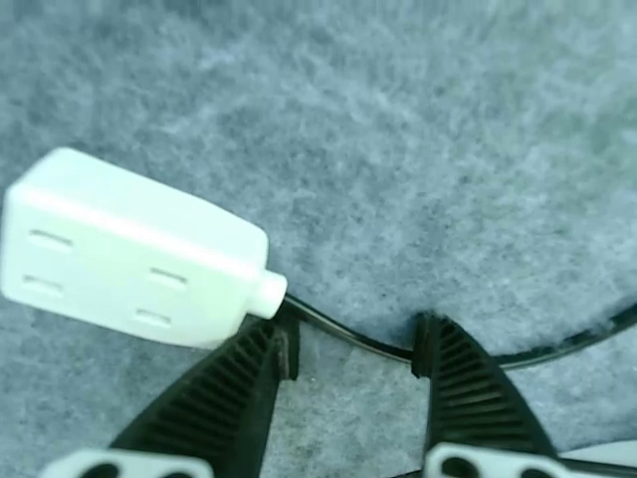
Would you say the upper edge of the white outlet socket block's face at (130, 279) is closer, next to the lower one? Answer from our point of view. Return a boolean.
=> True
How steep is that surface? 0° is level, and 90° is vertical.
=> 7°.
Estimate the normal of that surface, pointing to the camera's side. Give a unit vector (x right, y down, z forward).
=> (0.03, 0.55, -0.83)
